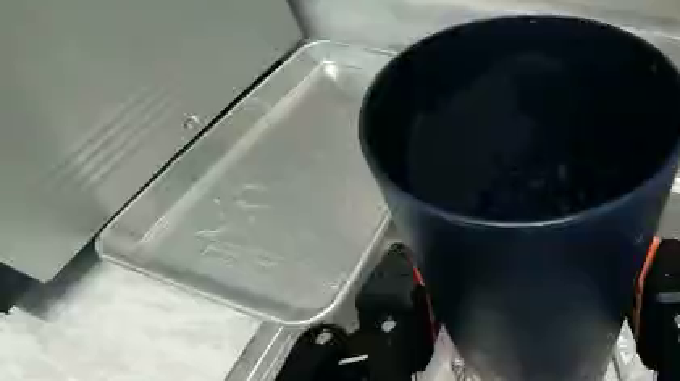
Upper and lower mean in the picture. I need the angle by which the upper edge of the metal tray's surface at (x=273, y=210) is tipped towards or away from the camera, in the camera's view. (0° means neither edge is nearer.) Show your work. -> Normal (right, down, forward): [-0.32, -0.60, -0.74]
Result: 38° away
